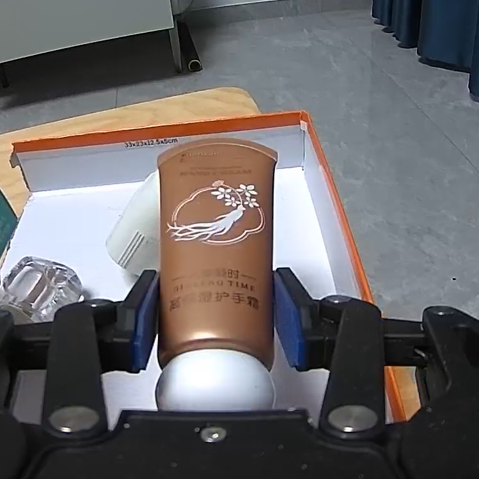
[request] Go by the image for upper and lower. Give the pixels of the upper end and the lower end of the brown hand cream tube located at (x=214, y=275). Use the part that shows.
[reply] (x=211, y=138) and (x=217, y=410)
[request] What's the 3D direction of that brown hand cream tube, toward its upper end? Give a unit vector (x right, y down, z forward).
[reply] (-0.06, -0.77, 0.64)
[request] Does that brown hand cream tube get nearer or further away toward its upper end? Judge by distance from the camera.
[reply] Further away.
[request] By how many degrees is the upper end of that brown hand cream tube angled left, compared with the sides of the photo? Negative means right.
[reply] 1
